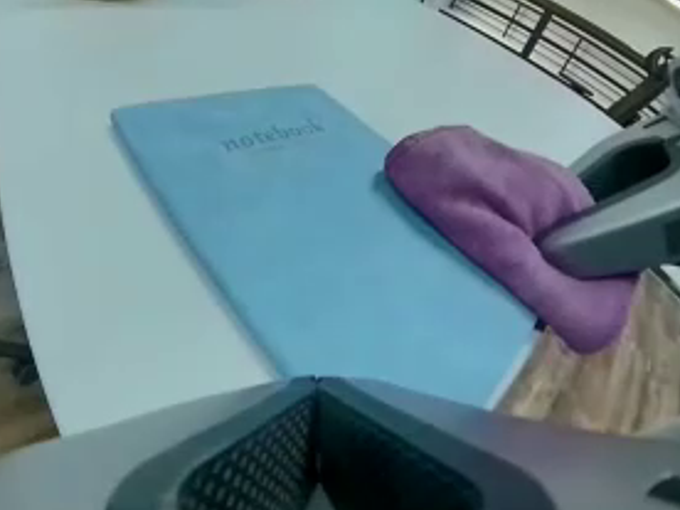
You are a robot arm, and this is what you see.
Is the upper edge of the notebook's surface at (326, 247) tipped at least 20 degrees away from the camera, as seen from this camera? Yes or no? Yes.
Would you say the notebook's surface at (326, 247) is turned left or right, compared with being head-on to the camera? Right.
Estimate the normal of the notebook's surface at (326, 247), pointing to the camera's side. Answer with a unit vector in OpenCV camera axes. [0.33, -0.60, -0.73]
